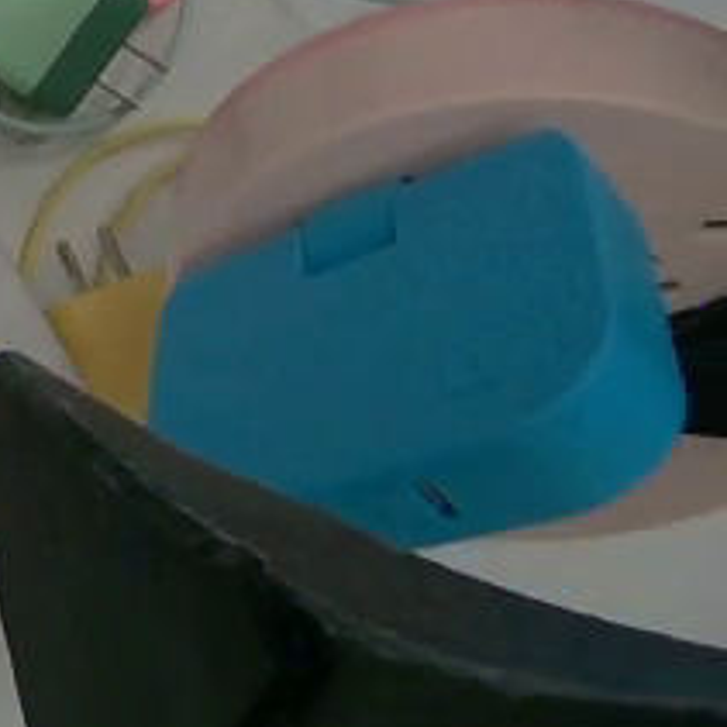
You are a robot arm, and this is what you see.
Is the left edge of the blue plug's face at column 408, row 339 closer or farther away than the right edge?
farther away
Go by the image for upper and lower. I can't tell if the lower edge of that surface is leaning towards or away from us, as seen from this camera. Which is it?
towards
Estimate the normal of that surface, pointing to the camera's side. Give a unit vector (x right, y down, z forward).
x=-0.47, y=-0.61, z=-0.64
